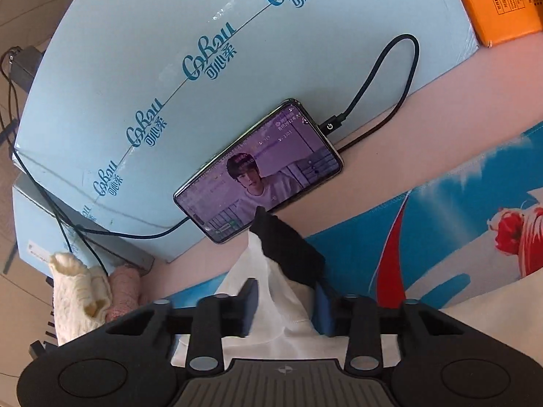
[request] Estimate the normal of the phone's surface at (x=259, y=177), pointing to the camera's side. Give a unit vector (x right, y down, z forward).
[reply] x=-0.21, y=0.48, z=-0.85
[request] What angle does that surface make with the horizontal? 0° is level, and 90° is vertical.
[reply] 72 degrees
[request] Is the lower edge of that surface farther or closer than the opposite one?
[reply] farther
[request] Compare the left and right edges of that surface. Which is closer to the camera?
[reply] right
